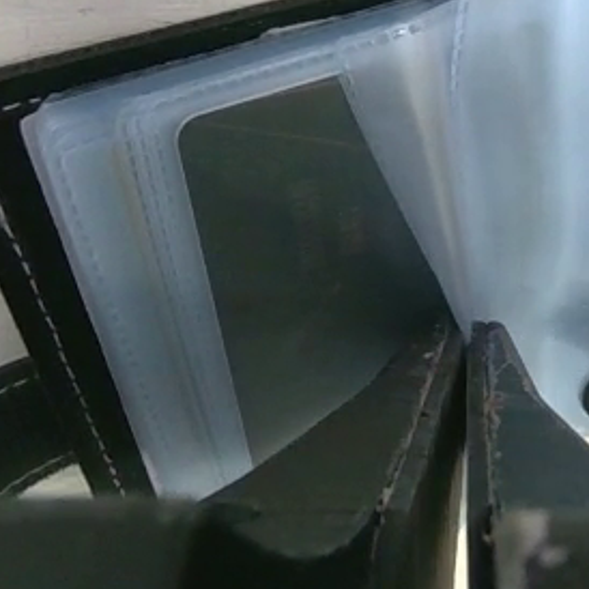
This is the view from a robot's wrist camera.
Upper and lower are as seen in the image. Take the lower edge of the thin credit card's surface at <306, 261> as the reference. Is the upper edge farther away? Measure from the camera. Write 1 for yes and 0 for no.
0

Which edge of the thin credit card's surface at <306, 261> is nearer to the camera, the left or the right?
left

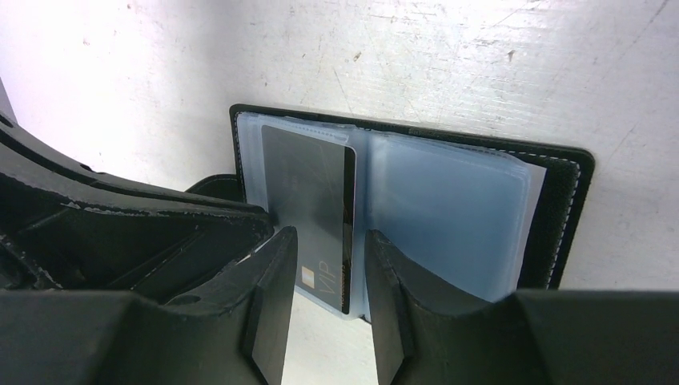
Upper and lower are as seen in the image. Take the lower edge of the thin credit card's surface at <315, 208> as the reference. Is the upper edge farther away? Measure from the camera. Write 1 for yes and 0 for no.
0

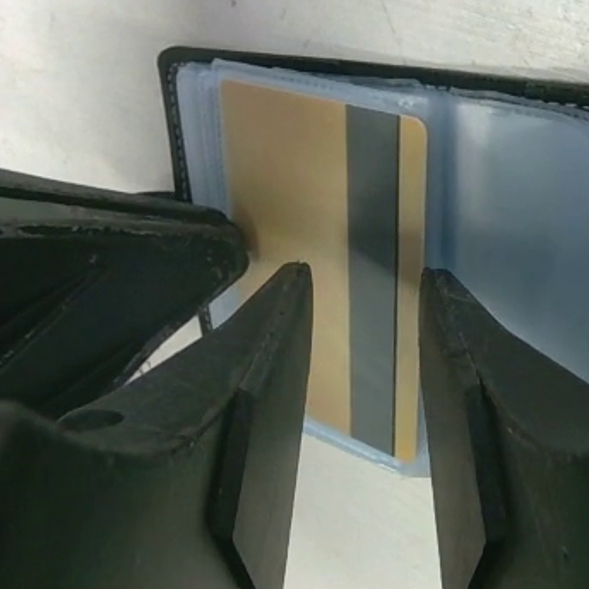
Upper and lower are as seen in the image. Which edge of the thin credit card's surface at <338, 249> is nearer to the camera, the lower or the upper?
upper

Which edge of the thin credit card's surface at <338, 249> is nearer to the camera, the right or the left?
right

